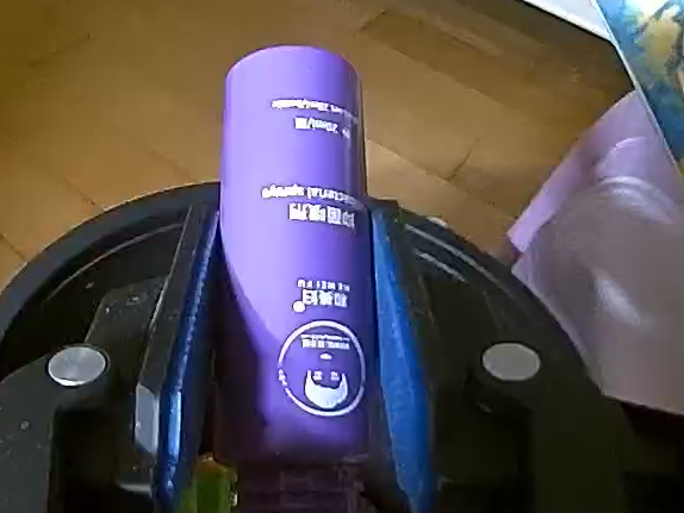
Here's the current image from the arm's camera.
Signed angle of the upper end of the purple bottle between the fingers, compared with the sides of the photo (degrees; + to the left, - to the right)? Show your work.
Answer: Ends: upper (298,46); lower (297,475)
Result: 0
